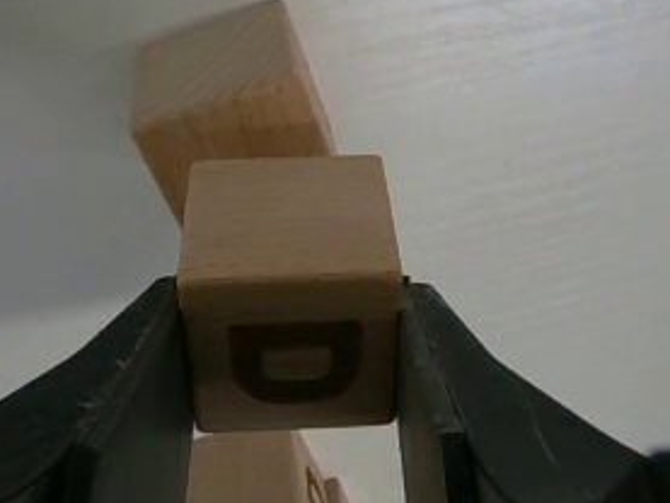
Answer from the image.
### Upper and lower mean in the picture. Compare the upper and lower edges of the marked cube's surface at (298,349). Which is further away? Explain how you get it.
Normal (right, down, forward): [0.00, 0.55, -0.84]
Result: Lower.

